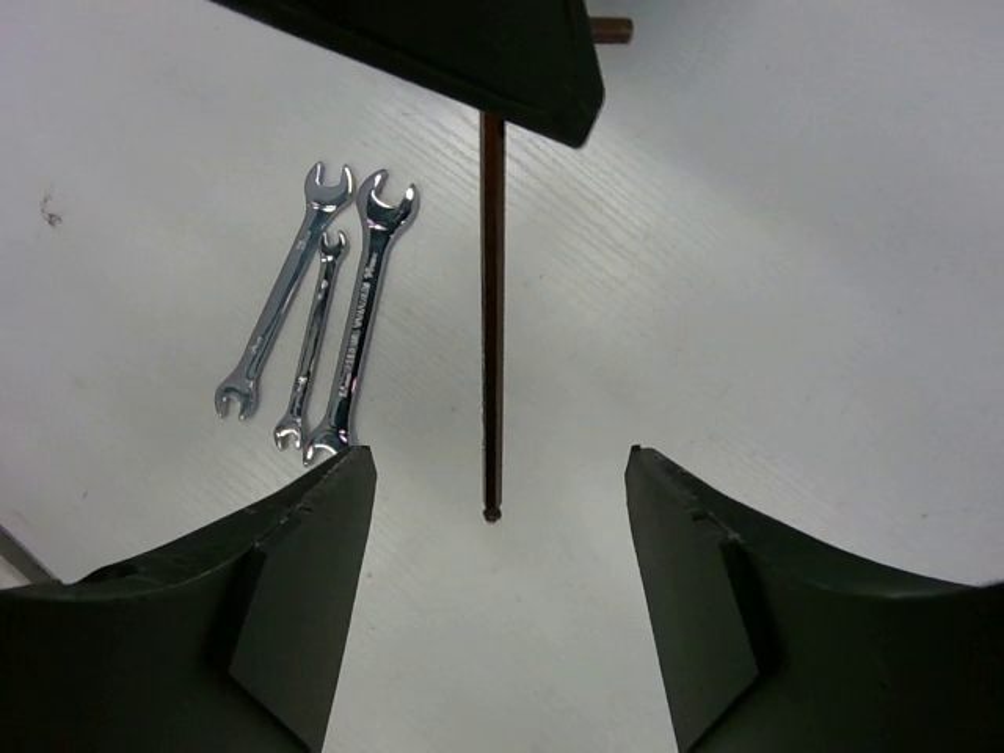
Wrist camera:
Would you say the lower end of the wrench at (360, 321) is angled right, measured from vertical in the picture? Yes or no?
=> no
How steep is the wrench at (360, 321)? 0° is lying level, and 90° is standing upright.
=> 0°
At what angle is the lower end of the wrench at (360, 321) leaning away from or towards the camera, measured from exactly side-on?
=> towards by 4°
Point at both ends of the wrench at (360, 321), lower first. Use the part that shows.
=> (326, 467) and (395, 173)
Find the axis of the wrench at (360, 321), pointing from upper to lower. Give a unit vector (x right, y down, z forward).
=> x=-0.22, y=0.97, z=-0.03
